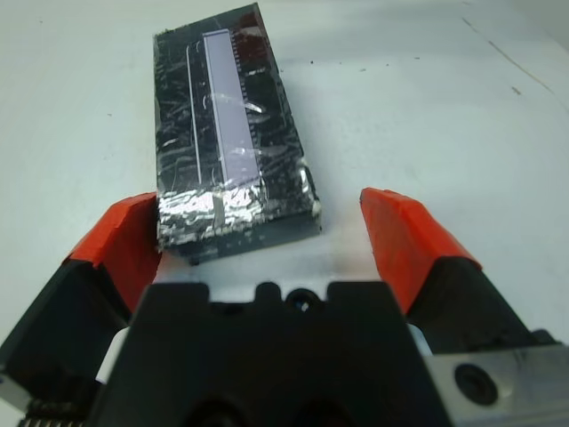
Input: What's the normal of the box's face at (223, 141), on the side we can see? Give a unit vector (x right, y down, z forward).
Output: (-0.06, -0.44, -0.89)
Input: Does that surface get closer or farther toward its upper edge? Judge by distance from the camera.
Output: farther
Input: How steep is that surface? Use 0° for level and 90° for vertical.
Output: 4 degrees
